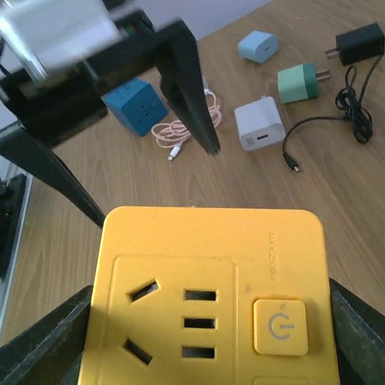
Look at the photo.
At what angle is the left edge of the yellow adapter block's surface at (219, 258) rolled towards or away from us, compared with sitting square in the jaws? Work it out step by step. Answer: Normal (right, down, forward): x=-0.07, y=-0.35, z=-0.93
Line between the fingertips: x=1.00, y=-0.01, z=-0.05
Result: 1 degree away from us
